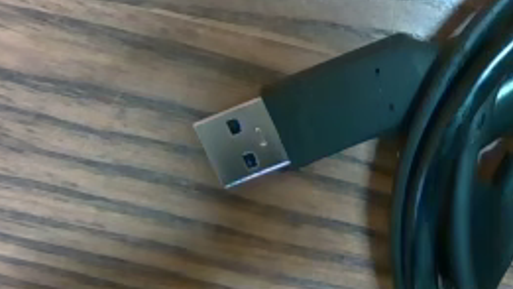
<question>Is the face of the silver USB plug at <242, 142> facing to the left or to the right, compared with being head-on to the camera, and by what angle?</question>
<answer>To the left by 22 degrees</answer>
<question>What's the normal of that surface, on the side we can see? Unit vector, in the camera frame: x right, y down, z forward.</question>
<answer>[-0.36, 0.20, -0.91]</answer>
